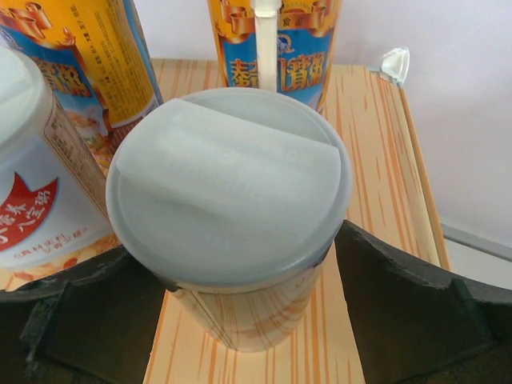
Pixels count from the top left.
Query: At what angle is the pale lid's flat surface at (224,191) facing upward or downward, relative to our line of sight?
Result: Up by 30°
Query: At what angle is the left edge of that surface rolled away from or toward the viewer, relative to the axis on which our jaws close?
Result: Away by 1°
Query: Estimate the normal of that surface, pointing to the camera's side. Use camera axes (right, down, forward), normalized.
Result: [-0.01, -0.50, -0.87]
